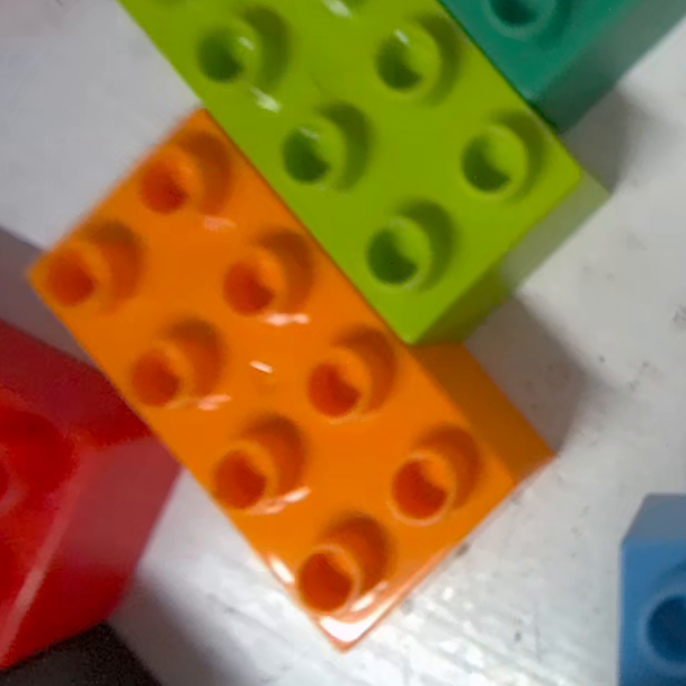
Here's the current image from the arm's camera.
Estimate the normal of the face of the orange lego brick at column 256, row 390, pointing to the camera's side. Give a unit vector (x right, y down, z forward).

x=-0.48, y=0.03, z=-0.88

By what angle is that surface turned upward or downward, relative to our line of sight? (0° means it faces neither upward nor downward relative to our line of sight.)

Down by 5 deg.

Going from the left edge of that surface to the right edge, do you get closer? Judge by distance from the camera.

Yes.

